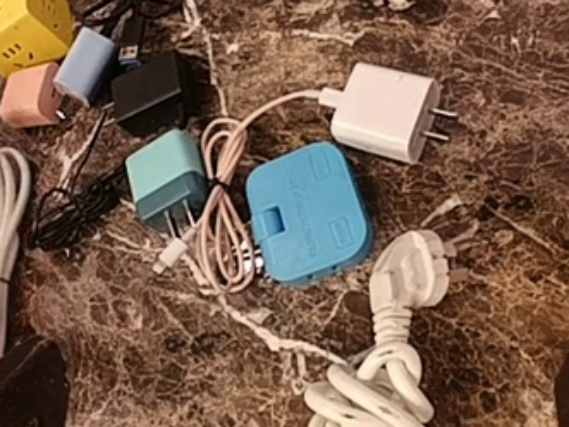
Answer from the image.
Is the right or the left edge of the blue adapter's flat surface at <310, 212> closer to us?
Right
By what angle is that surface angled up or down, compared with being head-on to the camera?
17 degrees up
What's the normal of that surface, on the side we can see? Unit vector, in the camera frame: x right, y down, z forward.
(-0.37, -0.27, -0.89)
